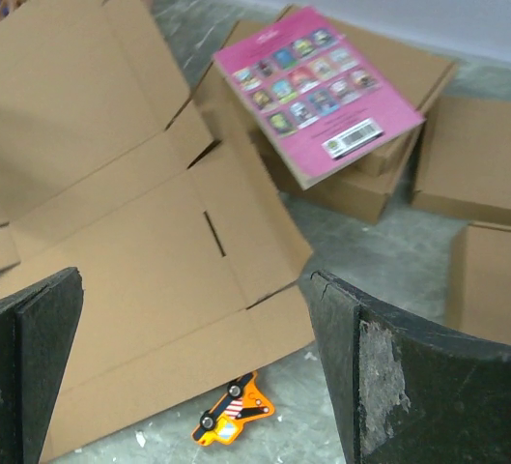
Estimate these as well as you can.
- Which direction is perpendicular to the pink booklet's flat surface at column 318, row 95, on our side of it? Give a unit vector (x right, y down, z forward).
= x=-0.09, y=-0.37, z=-0.93
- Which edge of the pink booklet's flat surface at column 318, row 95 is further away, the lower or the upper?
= The upper edge
